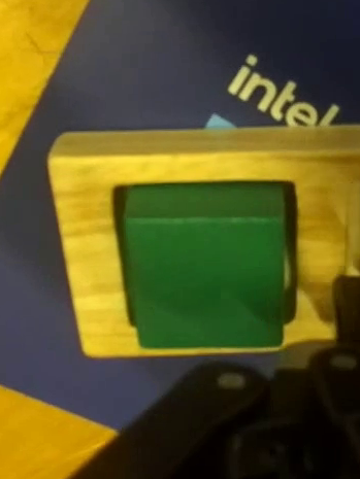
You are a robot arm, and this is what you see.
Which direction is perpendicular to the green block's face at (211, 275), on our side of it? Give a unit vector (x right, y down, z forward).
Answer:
x=-0.08, y=0.54, z=-0.84
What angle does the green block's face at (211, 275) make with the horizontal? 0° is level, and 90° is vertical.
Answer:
1°.
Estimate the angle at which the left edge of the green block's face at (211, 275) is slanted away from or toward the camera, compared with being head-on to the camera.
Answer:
Away by 3°.
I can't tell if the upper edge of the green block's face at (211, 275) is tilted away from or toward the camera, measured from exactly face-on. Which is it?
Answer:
Toward.
